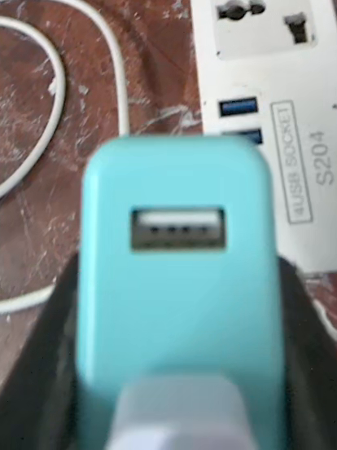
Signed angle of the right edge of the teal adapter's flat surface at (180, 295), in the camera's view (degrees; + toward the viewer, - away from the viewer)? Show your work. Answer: Normal (right, down, forward): (0.00, 0.01, -1.00)
Result: -1
